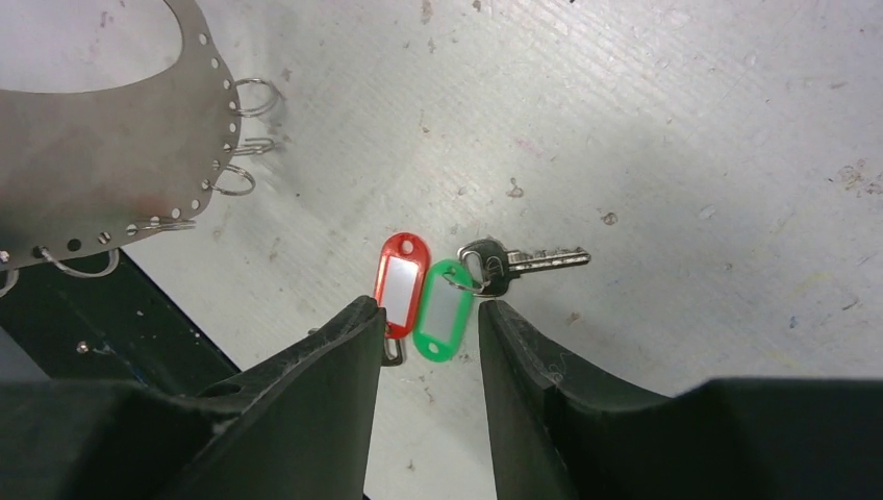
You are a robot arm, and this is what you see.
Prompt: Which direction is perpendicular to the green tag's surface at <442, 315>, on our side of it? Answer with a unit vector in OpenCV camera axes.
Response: x=-0.31, y=0.22, z=-0.92

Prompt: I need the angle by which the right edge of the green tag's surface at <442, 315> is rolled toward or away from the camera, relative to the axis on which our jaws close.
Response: Toward by 19 degrees.

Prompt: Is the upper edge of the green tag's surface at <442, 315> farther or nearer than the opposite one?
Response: Nearer.

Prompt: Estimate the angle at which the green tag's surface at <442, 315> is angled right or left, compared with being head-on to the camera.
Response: Left by 19 degrees.

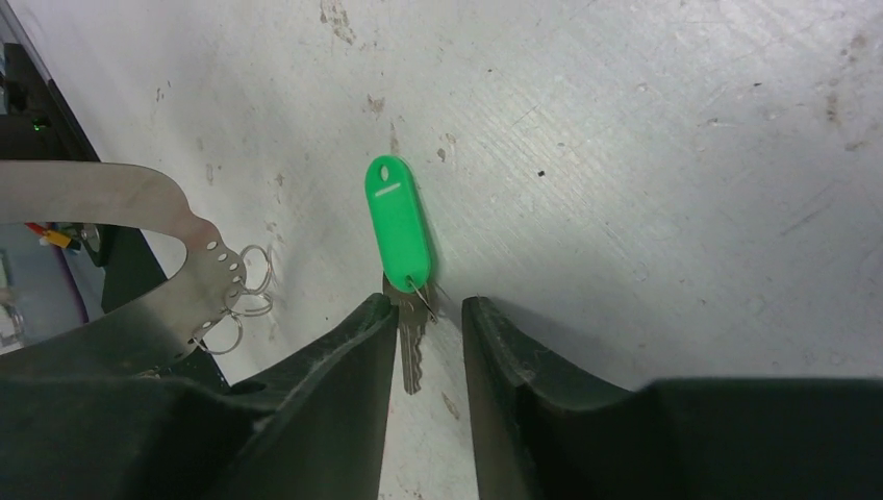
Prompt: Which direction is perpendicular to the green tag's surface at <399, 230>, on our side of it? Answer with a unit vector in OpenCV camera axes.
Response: x=-0.48, y=0.16, z=-0.86

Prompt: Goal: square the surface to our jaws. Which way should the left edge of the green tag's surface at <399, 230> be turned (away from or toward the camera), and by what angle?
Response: Turn it toward the camera by 29 degrees.

